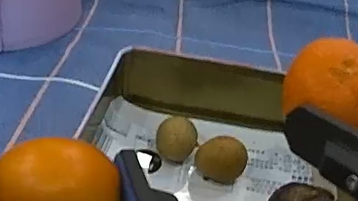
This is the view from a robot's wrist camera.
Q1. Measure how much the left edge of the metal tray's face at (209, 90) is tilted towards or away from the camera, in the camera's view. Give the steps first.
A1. Normal (right, down, forward): x=-0.15, y=0.62, z=-0.77
Result: 6° away.

